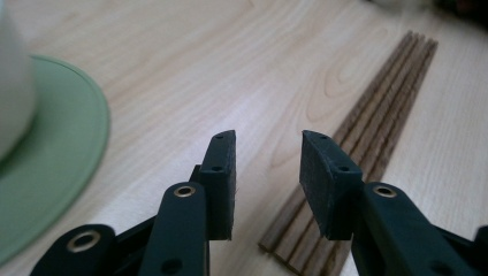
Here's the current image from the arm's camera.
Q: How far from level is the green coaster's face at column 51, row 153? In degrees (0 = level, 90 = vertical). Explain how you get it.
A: Normal (right, down, forward): (0.10, -0.57, -0.82)
Up: (0.08, -0.58, -0.81)
Result: 1°.
